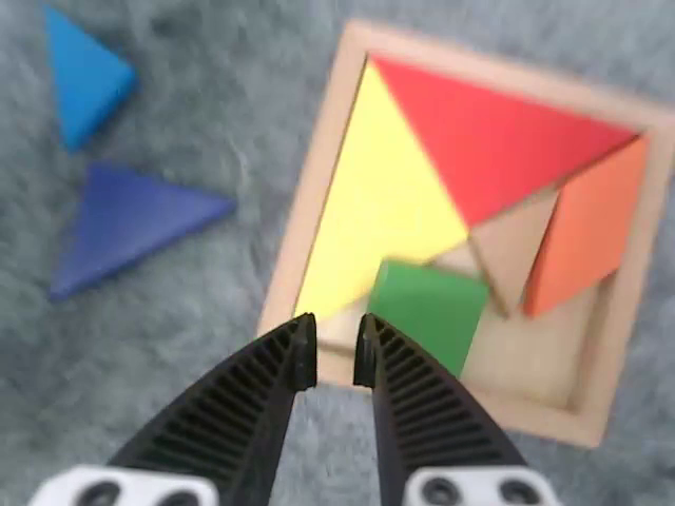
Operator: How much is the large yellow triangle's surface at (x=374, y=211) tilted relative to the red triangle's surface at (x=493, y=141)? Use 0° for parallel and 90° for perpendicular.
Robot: 2°.
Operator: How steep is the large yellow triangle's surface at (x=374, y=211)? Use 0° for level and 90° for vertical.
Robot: 4°.
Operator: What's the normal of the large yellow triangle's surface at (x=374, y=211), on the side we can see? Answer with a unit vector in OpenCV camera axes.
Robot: [0.00, -0.06, -1.00]
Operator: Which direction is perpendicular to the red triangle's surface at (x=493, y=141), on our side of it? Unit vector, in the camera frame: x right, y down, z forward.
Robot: [0.01, -0.02, -1.00]
